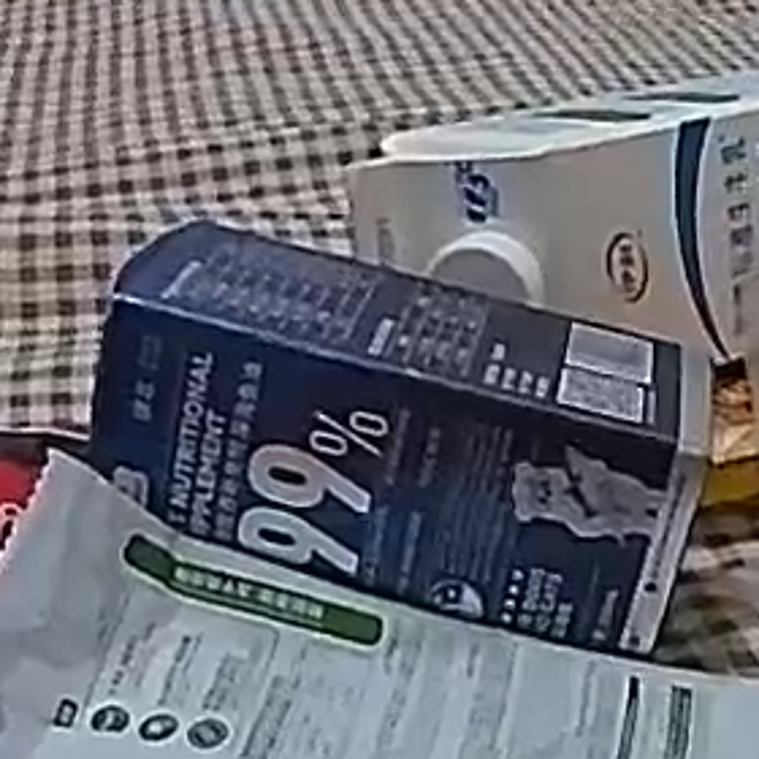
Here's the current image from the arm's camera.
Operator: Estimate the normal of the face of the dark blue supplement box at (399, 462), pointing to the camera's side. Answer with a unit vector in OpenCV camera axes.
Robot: (-0.19, 0.32, -0.93)
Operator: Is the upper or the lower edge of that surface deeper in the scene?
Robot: the lower edge
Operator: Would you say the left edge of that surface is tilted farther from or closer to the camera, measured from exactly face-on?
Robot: farther from the camera
